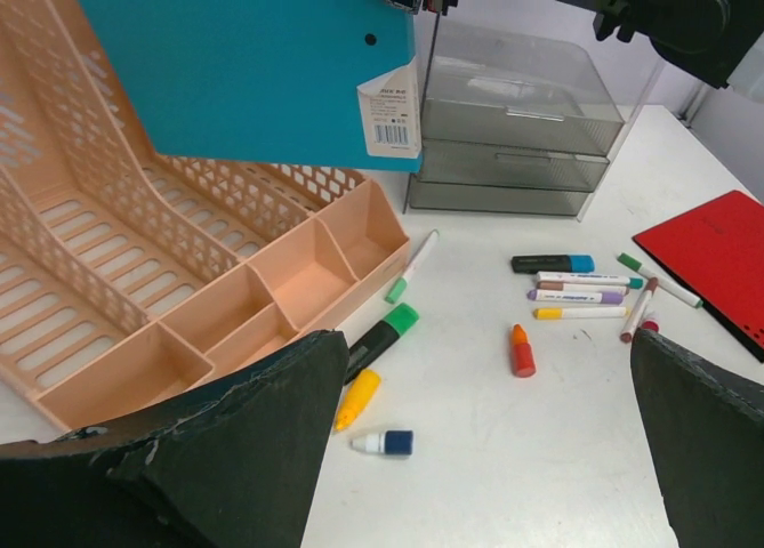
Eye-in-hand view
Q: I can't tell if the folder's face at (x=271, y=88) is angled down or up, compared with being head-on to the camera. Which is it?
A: down
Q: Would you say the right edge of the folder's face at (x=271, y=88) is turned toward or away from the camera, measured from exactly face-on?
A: toward
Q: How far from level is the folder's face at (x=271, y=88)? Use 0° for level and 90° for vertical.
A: 88 deg
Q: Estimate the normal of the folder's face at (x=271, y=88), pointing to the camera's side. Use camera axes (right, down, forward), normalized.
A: (-0.29, 0.69, -0.66)
